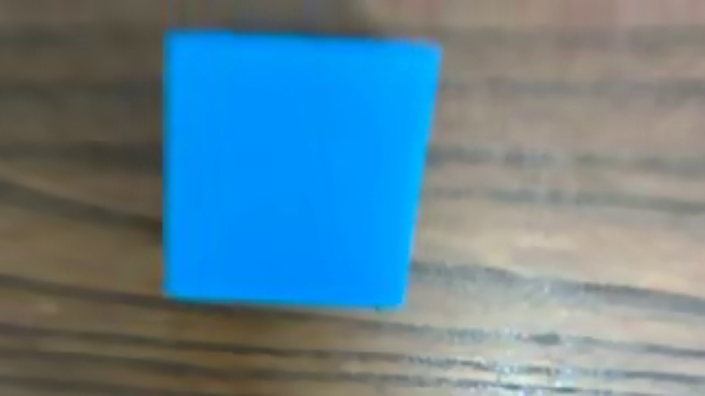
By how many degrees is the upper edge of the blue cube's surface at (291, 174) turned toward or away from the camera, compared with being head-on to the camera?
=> 5° toward.
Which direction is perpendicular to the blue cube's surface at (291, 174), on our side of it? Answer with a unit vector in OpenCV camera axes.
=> x=0.08, y=0.11, z=-0.99
